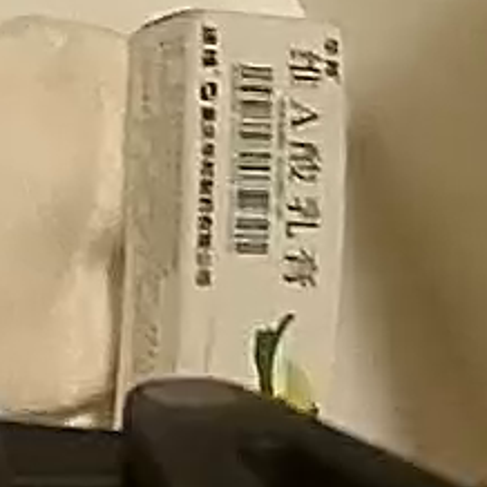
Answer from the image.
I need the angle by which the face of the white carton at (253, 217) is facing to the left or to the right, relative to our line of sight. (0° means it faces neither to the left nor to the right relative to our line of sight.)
31° to the right
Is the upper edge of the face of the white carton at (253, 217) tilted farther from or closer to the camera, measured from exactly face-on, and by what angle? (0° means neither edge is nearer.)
4° farther from the camera
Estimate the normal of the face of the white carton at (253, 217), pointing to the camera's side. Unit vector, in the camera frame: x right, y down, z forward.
x=0.51, y=-0.04, z=-0.86
